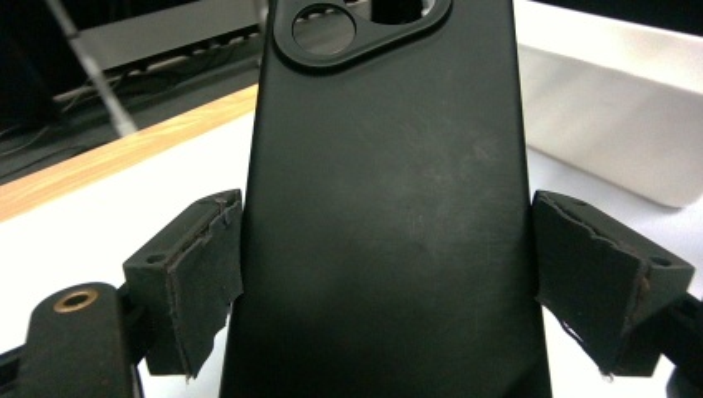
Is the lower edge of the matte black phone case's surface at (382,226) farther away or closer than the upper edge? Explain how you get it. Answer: Normal (right, down, forward): [-0.03, -0.24, -0.97]
Result: closer
